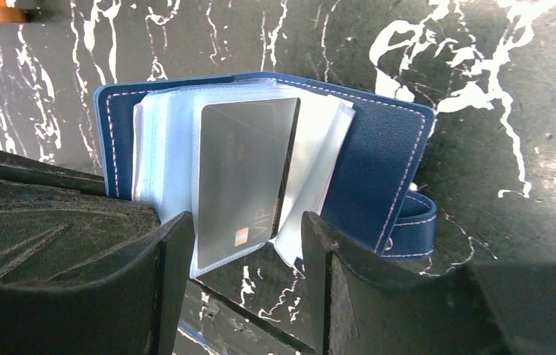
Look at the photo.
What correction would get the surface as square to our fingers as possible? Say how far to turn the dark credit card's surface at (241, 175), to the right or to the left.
Turn it to the left by 37 deg

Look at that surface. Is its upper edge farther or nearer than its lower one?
Nearer

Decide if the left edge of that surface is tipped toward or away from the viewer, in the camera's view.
Toward the viewer

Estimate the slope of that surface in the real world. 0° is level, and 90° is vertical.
68 deg

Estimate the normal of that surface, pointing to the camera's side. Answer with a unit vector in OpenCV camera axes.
x=0.63, y=0.42, z=-0.65

